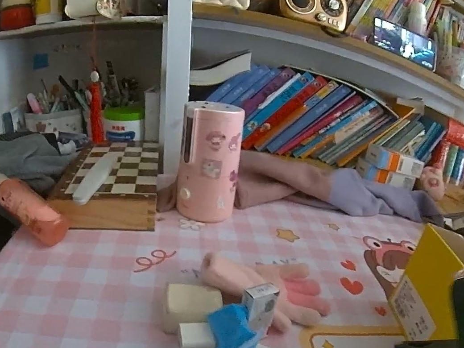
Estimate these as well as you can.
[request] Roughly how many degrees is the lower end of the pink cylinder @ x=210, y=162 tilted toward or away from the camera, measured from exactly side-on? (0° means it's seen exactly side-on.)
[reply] 19° away
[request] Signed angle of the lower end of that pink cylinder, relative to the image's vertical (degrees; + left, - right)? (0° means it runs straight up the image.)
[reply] 8
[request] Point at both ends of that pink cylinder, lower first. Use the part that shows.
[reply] x=201, y=222 and x=217, y=103
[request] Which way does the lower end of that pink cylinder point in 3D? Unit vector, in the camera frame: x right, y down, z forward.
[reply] (-0.17, 0.93, 0.34)
